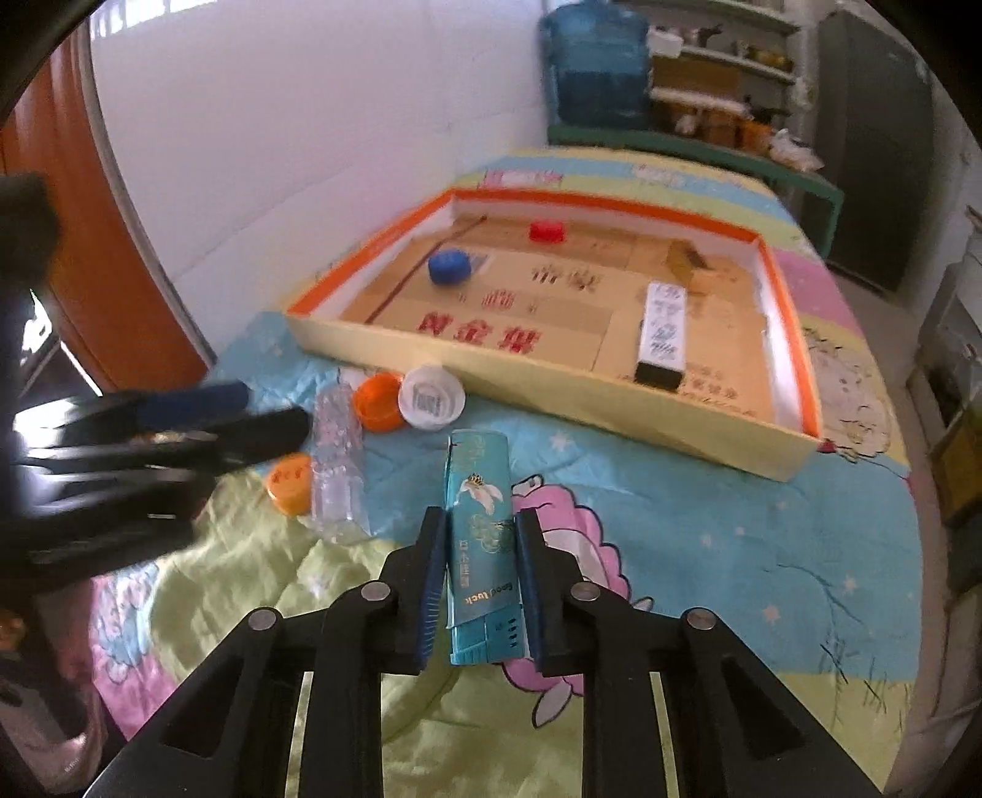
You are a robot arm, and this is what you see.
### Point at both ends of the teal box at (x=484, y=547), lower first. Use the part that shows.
(x=491, y=663) and (x=476, y=429)

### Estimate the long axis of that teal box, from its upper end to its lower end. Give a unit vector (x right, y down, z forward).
(0.07, 0.76, -0.64)

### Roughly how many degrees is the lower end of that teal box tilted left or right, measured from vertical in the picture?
Right by 4 degrees.

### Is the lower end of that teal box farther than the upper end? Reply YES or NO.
NO

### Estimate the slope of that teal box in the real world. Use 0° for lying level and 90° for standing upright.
2 degrees.

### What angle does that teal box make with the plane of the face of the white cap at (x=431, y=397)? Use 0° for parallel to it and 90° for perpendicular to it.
15 degrees.

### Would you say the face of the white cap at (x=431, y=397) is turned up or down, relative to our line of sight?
Up.

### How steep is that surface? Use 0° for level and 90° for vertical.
31 degrees.

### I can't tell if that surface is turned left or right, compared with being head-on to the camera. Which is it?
Right.

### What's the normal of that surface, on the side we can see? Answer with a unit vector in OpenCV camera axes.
(0.34, -0.40, -0.85)

